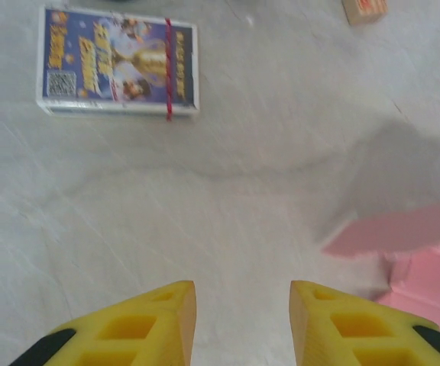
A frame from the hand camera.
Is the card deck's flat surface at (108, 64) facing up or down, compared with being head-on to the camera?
Up.
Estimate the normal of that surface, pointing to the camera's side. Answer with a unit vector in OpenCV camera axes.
x=0.20, y=-0.12, z=-0.97
